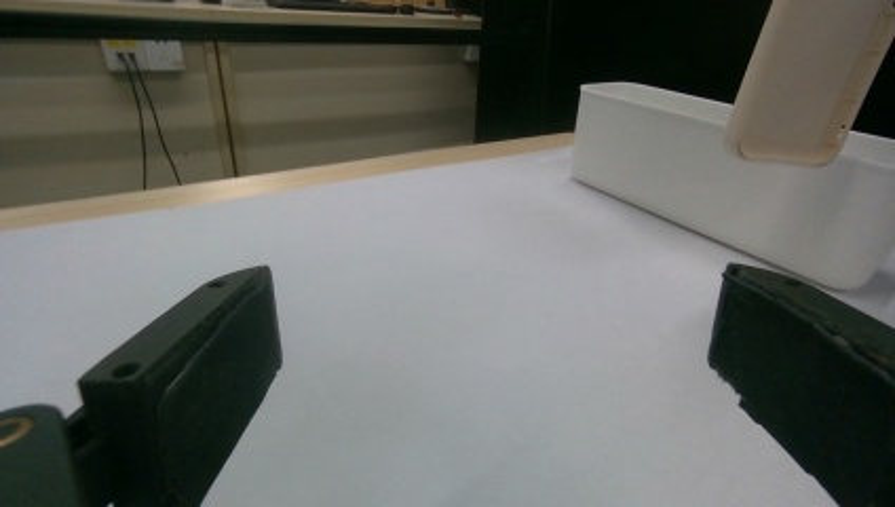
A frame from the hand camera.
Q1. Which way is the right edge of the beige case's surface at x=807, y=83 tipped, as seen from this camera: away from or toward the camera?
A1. away

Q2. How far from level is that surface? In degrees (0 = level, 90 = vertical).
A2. 80°

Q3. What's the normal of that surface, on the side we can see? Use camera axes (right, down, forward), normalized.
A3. x=0.08, y=0.37, z=-0.93

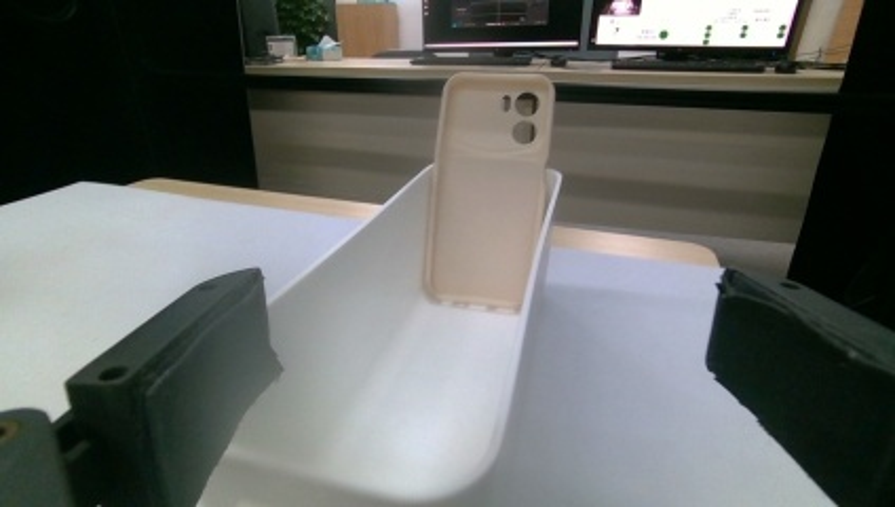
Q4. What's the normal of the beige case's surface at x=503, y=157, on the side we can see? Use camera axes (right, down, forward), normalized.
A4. x=-0.17, y=0.02, z=-0.99

